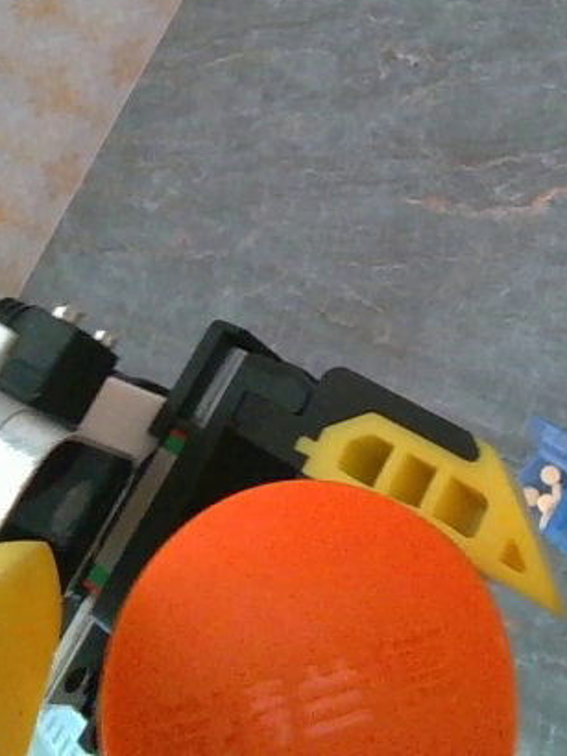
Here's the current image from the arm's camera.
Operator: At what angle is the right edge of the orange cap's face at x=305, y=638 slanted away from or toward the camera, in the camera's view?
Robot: 7 degrees toward the camera
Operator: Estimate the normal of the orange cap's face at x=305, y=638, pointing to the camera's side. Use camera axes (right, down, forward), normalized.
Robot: x=-0.15, y=-0.31, z=-0.94
